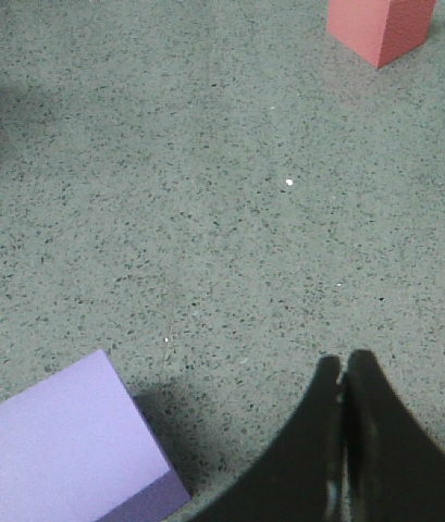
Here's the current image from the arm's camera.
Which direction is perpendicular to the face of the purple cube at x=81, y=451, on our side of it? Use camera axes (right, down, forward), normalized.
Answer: [-0.07, -0.52, -0.85]
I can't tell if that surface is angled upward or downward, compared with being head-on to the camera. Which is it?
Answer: upward
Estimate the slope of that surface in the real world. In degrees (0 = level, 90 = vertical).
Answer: 1 degree
